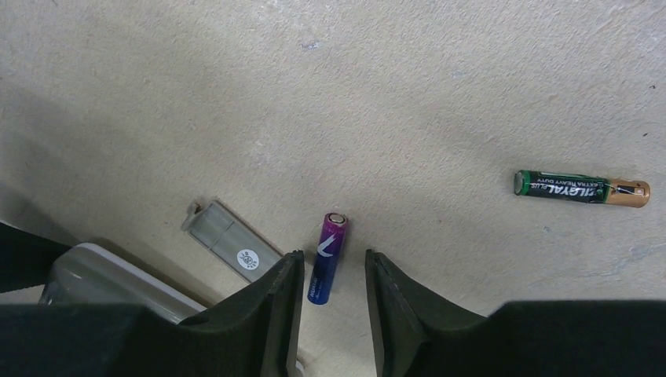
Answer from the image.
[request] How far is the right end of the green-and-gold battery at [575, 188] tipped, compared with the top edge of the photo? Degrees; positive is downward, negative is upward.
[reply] 6
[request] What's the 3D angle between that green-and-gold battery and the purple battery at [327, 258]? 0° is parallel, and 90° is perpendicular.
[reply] 82 degrees
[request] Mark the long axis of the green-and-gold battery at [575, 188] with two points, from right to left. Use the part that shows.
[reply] [649, 196] and [514, 181]
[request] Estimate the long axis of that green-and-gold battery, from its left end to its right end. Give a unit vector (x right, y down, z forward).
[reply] x=0.98, y=0.11, z=-0.14
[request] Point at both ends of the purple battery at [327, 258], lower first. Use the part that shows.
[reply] [316, 304] and [337, 213]
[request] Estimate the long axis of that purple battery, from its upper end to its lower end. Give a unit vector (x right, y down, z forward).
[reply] x=-0.21, y=0.92, z=0.34
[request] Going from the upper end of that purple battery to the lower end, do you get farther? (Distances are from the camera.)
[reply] yes
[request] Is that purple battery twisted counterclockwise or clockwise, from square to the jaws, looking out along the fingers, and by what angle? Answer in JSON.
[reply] {"direction": "CW", "degrees": 13}
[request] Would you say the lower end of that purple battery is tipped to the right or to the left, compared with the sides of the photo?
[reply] left
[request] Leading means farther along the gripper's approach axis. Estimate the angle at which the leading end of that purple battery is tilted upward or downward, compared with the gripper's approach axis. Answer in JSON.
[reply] {"direction": "up", "degrees": 64}
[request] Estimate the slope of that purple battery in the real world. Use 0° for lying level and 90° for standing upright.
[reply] 1 degree
